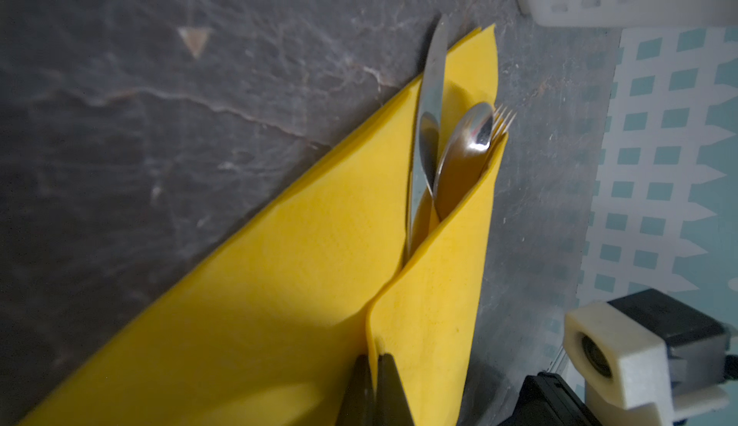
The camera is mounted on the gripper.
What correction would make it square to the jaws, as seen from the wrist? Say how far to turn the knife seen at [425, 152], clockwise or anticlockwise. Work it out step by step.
Ends: upper [440, 14]; lower [413, 262]
Axis, lower to upper (right, down, forward): (0.11, -0.99, -0.03)
Fingers: (0.00, -0.41, 0.91)
Result: Turn it 7 deg anticlockwise.
